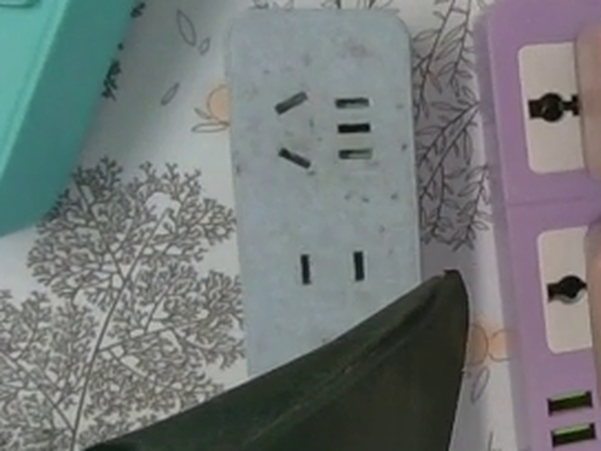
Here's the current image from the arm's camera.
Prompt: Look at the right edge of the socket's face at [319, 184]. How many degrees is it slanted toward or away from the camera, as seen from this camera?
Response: 4° toward the camera.

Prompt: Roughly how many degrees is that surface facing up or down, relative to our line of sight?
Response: 5° down.

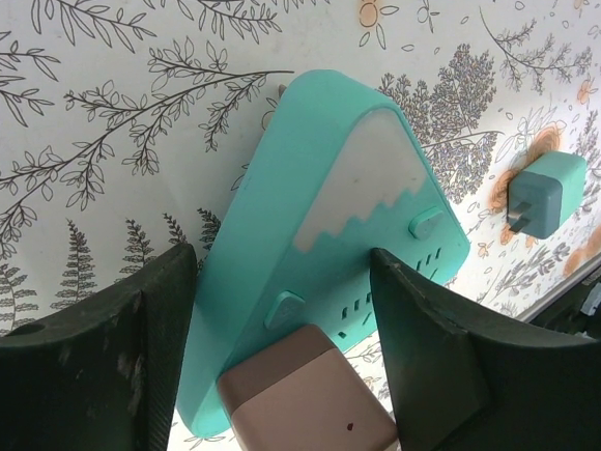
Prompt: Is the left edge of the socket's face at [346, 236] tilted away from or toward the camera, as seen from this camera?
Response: Toward the camera.

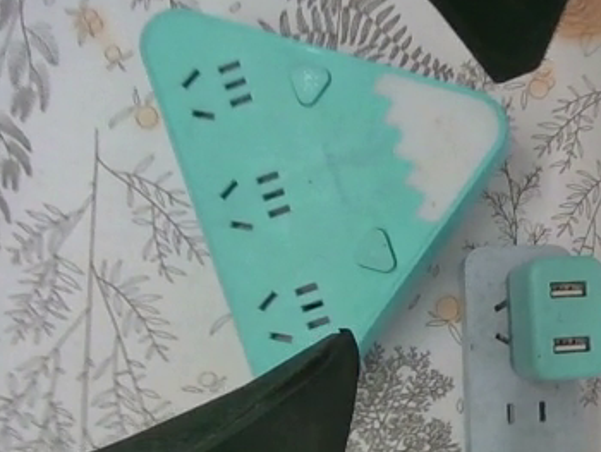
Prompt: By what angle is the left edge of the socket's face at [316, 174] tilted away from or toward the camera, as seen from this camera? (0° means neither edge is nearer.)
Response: 14° away from the camera.

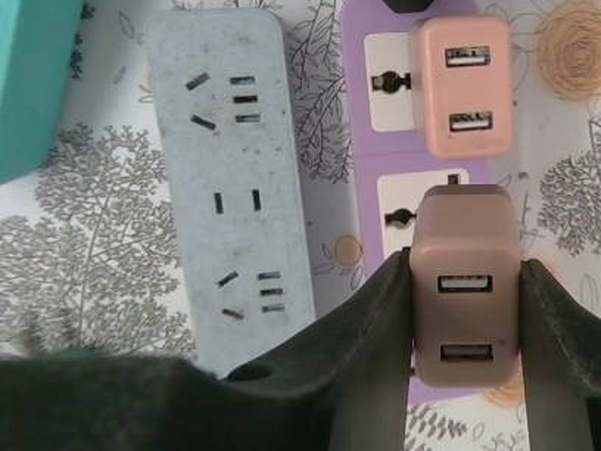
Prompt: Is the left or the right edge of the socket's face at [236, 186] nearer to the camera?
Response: The right edge.

